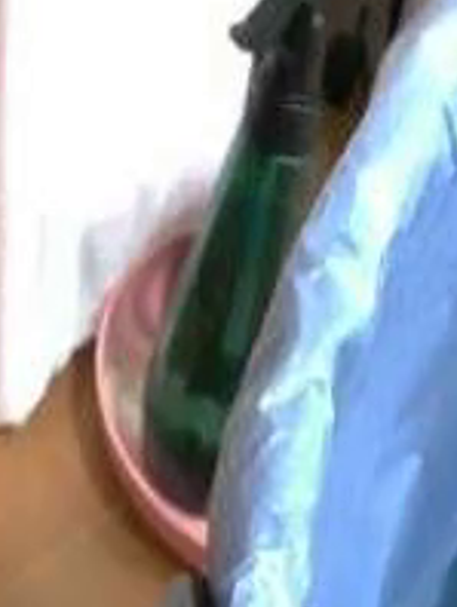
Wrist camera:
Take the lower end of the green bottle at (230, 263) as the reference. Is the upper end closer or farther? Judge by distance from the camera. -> Closer
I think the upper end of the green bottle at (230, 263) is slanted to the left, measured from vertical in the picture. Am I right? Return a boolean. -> False
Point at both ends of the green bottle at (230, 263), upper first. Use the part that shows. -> (313, 10) and (155, 492)
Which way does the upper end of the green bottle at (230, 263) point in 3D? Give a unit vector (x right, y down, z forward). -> x=0.36, y=-0.81, z=-0.45
